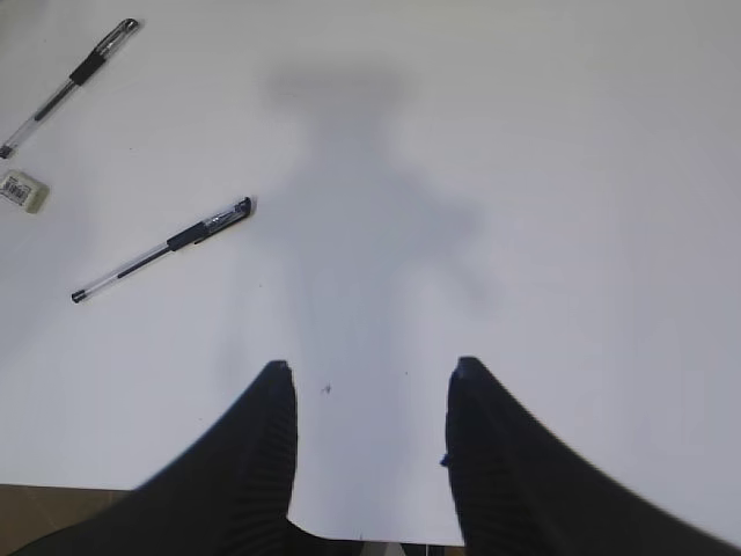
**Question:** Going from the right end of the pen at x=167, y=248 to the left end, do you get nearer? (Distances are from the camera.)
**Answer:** No.

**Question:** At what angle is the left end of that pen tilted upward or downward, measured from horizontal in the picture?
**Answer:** 28° down.

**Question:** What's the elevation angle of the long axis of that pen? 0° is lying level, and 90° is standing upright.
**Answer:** 3°.

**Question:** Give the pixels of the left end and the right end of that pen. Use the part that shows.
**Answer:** x=71, y=298 and x=253, y=203

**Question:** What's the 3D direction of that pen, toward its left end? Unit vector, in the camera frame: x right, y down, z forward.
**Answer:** (-0.89, 0.44, 0.15)

